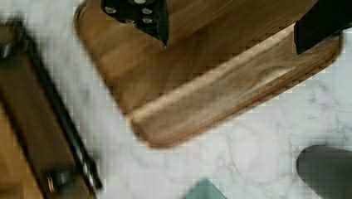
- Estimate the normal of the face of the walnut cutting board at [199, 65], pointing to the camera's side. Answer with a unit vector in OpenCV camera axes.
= (-0.09, 0.00, -1.00)
